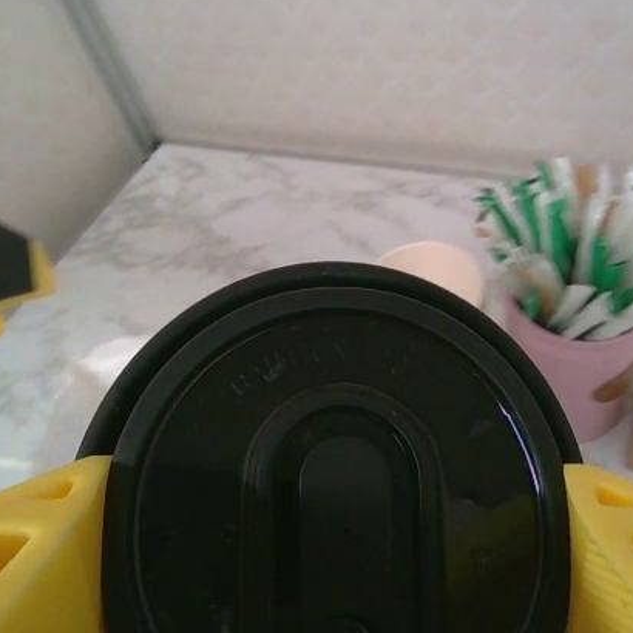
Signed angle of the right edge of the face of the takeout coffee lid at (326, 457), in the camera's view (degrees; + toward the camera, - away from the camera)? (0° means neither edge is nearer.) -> -2
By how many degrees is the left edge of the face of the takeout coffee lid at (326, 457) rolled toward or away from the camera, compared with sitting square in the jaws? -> 3° toward.
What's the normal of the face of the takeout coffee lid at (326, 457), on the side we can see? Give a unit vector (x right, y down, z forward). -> (0.01, -0.30, -0.95)
